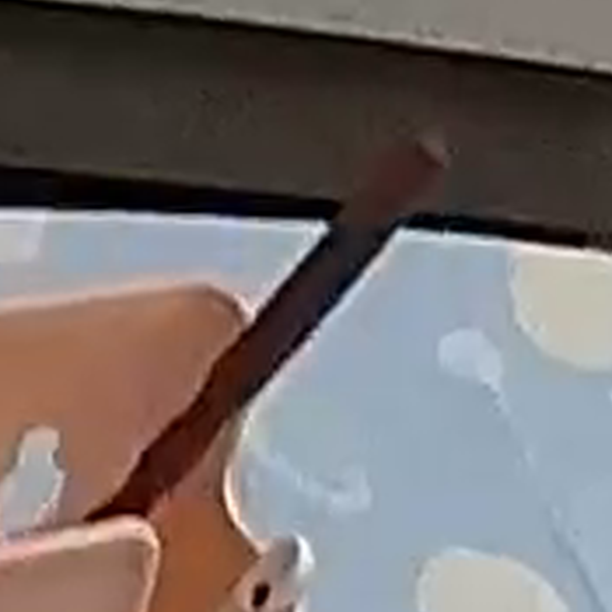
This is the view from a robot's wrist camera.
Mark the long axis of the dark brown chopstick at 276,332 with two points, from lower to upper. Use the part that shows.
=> 117,524 and 434,137
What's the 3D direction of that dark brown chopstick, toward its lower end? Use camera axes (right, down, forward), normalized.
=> [-0.62, 0.75, 0.23]
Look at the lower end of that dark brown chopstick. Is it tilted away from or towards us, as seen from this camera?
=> Away.
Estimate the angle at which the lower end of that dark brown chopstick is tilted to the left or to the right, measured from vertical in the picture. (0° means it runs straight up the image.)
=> 39 deg left.
